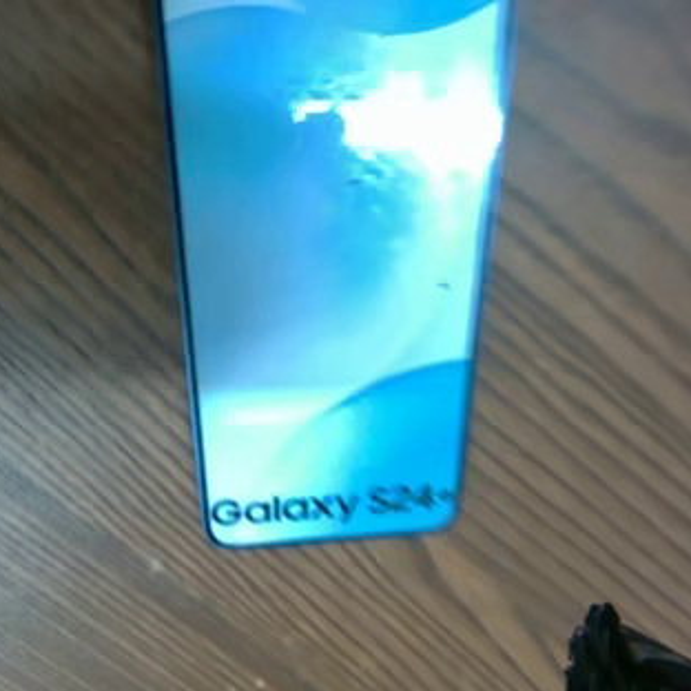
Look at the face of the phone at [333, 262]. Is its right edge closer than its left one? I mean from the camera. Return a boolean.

False

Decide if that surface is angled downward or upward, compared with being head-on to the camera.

Downward.

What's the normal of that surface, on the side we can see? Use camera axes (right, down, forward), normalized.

(0.17, 0.40, -0.90)

